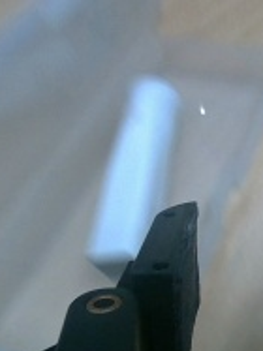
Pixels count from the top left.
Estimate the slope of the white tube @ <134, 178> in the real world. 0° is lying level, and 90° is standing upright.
2 degrees
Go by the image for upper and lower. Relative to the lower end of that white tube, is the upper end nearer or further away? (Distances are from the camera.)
further away
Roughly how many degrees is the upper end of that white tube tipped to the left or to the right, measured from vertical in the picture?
to the right by 16 degrees
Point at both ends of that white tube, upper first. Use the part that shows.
<163, 80> and <105, 275>
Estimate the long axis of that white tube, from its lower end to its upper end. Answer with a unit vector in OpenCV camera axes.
(0.24, -0.79, 0.56)
